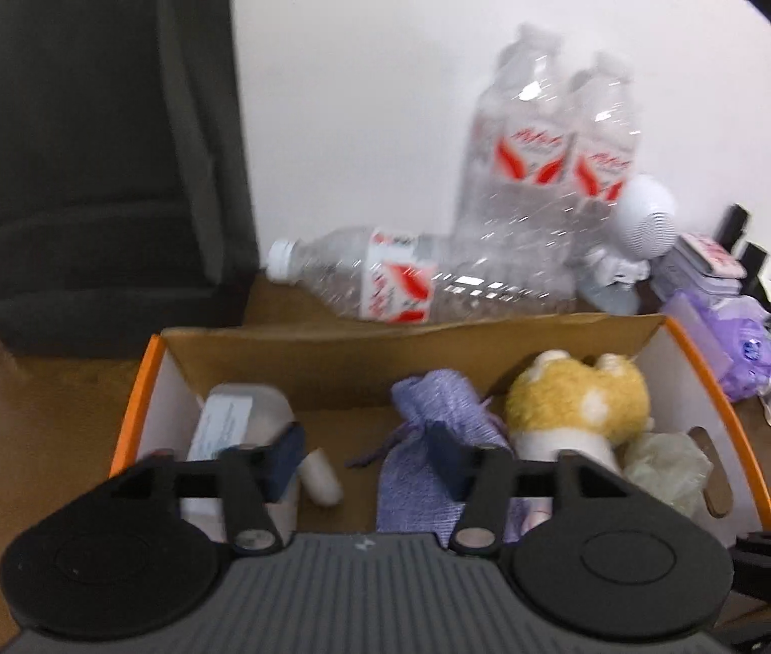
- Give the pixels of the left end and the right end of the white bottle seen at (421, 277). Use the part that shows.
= (266, 267) and (574, 295)
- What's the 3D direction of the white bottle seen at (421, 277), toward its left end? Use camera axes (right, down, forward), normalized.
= [-0.99, -0.10, 0.09]
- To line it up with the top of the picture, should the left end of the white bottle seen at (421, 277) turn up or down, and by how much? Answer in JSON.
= {"turn": "down", "degrees": 5}
